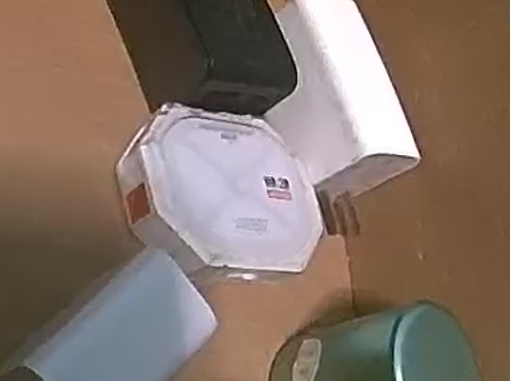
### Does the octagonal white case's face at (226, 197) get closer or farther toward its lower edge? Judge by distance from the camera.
Closer

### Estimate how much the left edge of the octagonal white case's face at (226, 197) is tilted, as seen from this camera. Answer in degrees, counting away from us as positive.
-36

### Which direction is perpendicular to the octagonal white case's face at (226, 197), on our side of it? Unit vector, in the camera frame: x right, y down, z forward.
[0.58, -0.35, -0.74]

